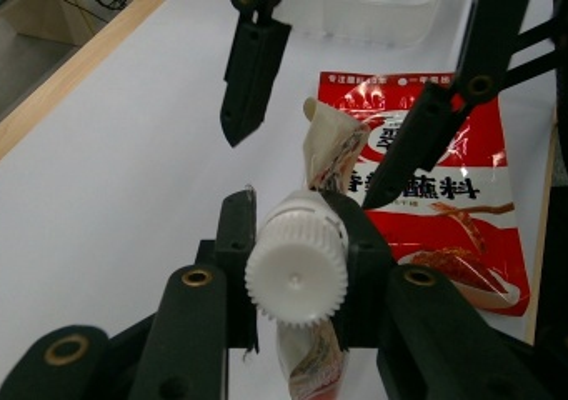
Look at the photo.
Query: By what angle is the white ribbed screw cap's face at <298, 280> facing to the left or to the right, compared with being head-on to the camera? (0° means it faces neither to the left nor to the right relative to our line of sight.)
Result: To the right by 4°
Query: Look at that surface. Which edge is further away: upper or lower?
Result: The lower edge
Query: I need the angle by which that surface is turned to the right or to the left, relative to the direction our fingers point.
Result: To the left by 3°
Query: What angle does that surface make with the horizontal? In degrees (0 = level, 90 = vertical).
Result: 39°
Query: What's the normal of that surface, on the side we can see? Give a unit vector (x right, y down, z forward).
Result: [0.04, 0.10, -0.99]
